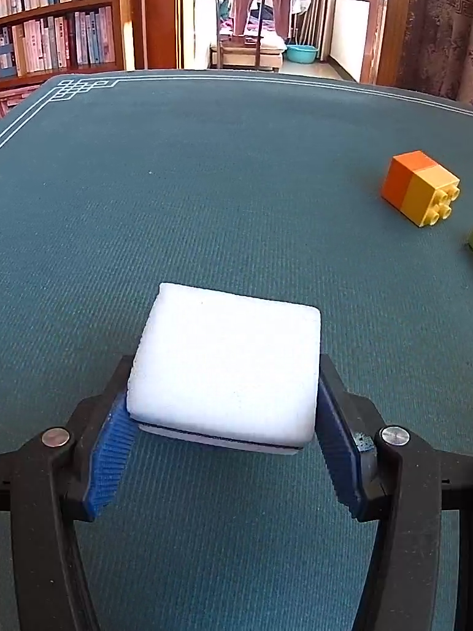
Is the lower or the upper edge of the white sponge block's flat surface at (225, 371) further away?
the upper edge

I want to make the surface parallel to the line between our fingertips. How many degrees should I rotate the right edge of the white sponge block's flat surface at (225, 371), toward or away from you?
turn it 5° toward me

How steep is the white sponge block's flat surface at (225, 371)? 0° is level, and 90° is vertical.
7°

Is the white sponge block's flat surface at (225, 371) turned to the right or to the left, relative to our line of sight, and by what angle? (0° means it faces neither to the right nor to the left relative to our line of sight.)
6° to the right

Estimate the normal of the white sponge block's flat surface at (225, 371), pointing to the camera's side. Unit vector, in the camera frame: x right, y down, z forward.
x=0.11, y=-0.51, z=-0.85

